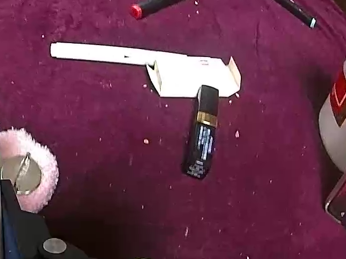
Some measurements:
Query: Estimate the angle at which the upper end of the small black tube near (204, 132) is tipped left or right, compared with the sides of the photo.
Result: 9° right
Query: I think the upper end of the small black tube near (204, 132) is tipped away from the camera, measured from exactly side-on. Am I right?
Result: yes
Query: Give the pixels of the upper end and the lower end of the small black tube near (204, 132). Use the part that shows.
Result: (209, 85) and (194, 178)
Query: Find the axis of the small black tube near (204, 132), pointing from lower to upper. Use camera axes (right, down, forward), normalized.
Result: (0.20, -0.75, 0.63)
